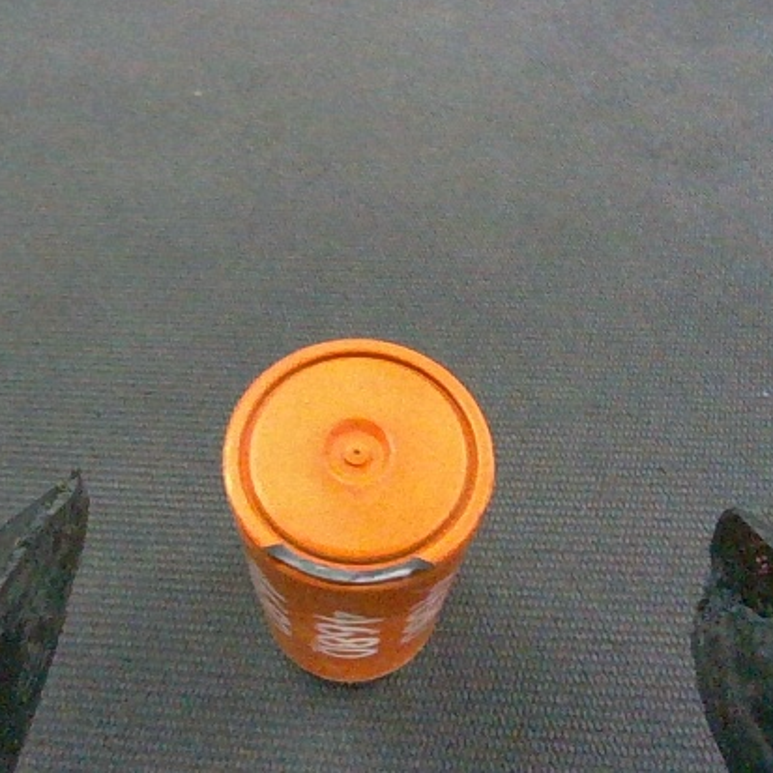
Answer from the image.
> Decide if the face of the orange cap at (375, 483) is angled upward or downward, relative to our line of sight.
upward
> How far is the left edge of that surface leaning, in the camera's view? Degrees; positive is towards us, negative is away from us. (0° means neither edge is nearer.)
3
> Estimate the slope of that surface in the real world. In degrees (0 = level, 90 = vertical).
2 degrees
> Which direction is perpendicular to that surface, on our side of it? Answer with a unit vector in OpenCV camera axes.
x=0.06, y=-0.56, z=-0.83
